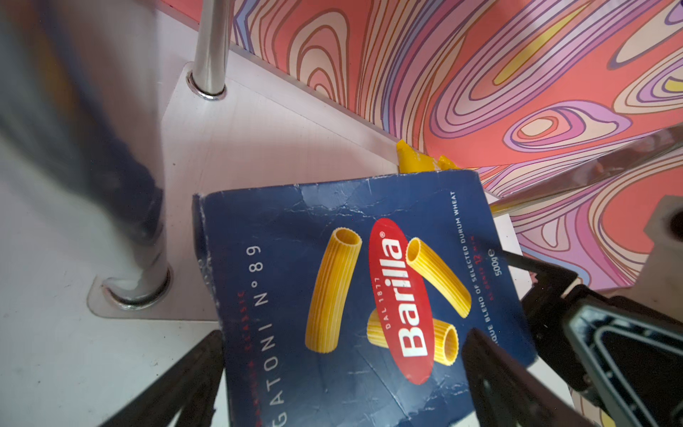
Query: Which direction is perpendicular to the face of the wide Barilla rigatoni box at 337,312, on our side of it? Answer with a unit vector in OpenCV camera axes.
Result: [0.42, -0.33, -0.85]
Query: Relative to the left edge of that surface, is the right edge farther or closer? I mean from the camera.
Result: Farther
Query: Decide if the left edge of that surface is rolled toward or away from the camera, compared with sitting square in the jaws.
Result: Toward
